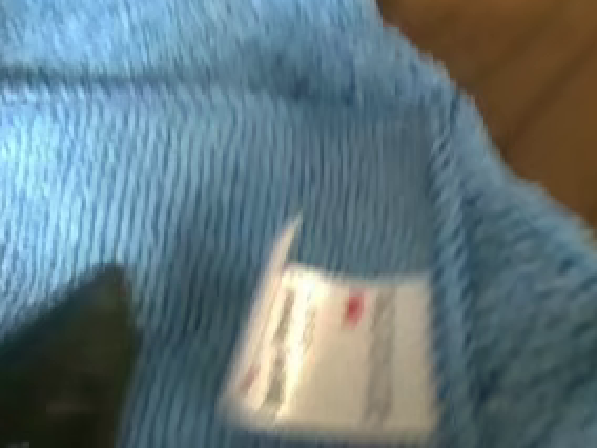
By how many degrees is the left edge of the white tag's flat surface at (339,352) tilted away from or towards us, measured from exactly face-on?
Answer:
away by 8°
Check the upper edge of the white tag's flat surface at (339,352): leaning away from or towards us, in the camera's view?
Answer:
away
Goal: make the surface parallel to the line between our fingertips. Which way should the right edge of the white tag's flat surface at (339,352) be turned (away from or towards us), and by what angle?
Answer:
turn it away from us by 5°
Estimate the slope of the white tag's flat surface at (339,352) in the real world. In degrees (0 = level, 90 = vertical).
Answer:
16°
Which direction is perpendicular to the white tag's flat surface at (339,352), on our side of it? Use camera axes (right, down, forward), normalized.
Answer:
(-0.18, -0.34, -0.92)
